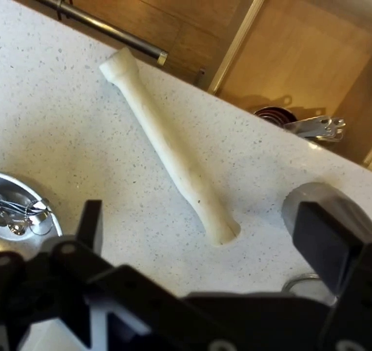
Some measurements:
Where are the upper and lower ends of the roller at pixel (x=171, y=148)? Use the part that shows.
(x=111, y=55) and (x=230, y=241)
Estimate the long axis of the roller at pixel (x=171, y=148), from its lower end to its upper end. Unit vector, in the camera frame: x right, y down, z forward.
[-0.52, -0.83, -0.19]
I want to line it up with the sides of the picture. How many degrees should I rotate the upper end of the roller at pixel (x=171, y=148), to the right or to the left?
turn it 32 deg to the right
